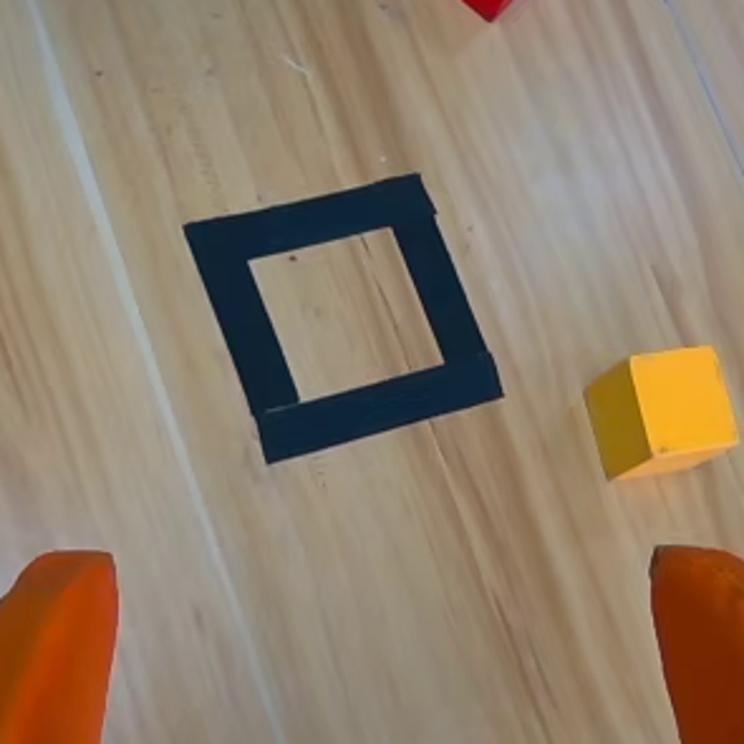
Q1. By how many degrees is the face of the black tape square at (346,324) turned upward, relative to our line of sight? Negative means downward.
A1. 23

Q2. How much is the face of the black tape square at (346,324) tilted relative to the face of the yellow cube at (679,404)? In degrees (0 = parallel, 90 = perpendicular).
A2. 2°

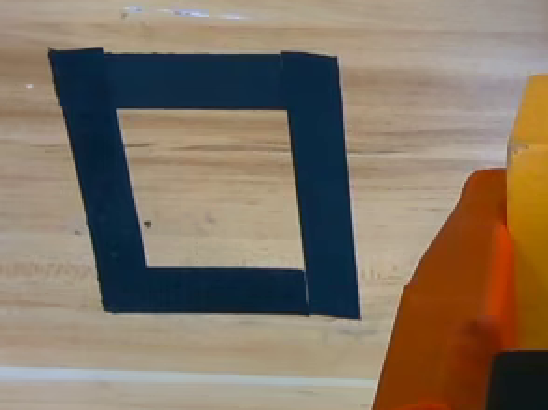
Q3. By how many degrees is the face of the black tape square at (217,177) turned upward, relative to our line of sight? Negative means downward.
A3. -23

